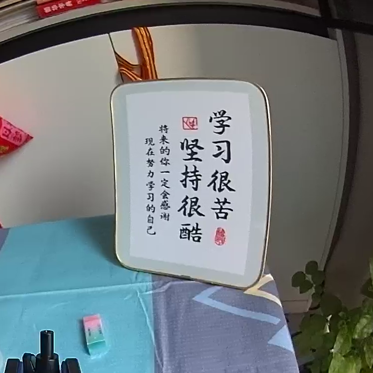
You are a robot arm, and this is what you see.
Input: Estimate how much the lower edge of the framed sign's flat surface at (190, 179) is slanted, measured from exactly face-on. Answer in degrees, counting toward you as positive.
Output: 0
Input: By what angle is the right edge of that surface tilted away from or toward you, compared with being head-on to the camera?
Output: 10 deg toward
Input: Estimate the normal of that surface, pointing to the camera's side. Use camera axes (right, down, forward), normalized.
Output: (-0.19, 0.02, -0.98)
